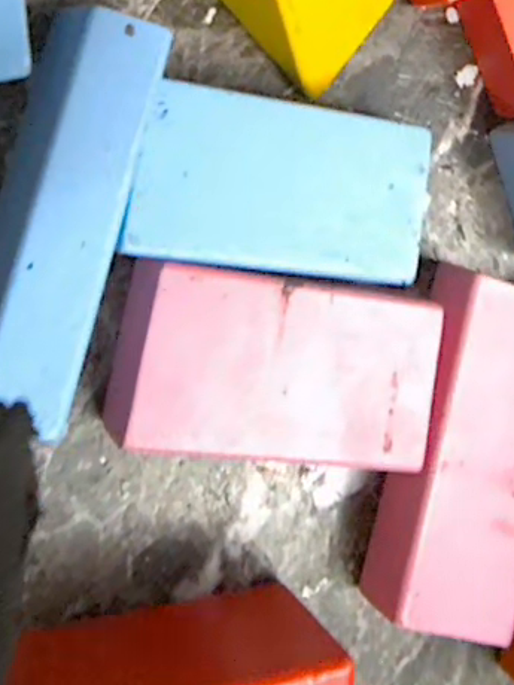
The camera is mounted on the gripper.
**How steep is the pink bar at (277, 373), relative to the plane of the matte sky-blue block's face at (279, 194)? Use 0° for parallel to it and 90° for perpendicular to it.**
1°

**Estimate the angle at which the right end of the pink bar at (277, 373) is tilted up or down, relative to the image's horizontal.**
Down by 7°

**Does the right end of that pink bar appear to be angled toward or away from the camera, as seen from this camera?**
Away from the camera

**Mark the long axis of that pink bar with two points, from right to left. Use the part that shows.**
(439, 393) and (113, 352)

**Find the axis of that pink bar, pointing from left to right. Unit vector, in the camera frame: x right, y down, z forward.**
x=0.90, y=0.13, z=0.41

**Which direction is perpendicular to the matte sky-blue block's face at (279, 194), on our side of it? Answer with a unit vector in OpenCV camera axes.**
x=0.39, y=0.22, z=-0.89

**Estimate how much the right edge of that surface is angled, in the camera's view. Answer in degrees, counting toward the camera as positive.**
-24

